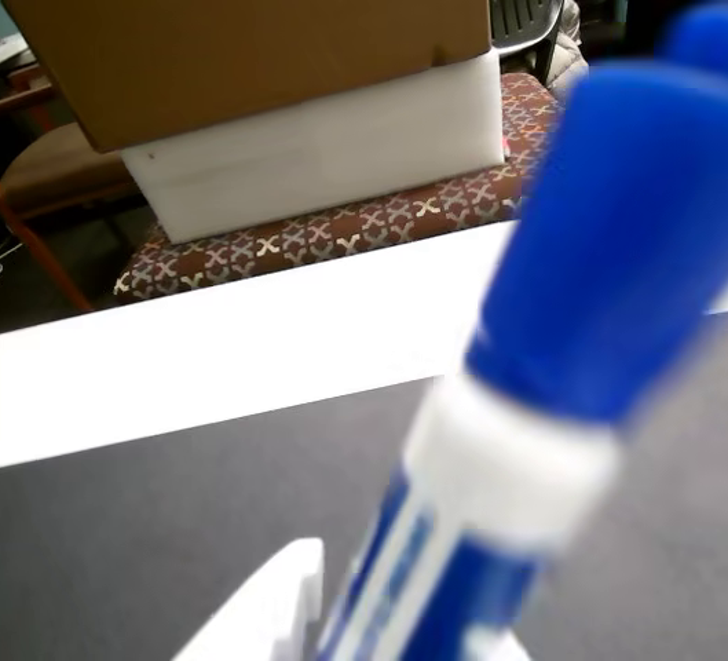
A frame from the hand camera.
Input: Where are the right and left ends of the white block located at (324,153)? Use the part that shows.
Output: (503,103) and (142,204)
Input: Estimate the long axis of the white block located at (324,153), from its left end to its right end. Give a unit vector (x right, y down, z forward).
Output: x=0.96, y=-0.23, z=-0.15
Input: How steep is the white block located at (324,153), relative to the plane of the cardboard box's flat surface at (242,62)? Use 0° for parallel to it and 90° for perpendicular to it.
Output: 0 deg
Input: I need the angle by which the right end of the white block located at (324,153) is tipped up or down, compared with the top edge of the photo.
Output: up by 16 deg
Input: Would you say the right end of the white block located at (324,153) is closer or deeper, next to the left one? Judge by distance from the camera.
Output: closer
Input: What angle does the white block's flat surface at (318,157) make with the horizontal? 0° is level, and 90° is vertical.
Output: 89 deg
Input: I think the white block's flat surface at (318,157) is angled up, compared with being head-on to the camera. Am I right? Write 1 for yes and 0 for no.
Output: 0
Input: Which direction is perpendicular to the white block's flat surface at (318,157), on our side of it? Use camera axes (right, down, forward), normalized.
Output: x=0.04, y=0.68, z=-0.74
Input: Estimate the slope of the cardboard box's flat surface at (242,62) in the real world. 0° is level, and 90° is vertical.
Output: 90 deg
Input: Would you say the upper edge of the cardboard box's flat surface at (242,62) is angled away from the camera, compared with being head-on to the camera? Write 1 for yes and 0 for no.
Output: 0
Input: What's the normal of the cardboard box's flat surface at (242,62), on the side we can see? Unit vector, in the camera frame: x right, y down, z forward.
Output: x=0.03, y=0.67, z=-0.74
